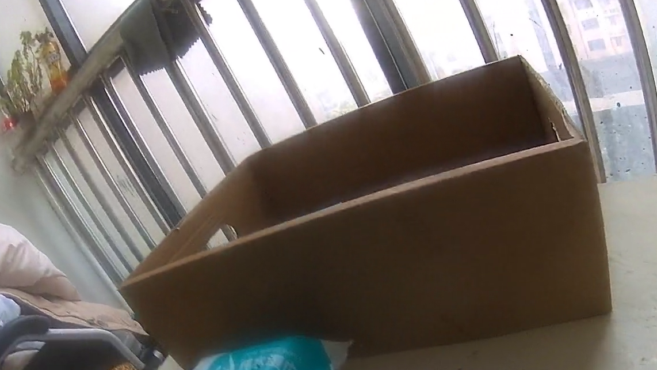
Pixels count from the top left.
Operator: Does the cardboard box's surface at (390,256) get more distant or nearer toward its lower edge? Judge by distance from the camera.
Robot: More distant
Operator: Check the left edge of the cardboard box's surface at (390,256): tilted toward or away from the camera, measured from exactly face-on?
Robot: Away
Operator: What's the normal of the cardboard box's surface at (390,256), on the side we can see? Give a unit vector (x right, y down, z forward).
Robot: (-0.27, 0.43, -0.86)
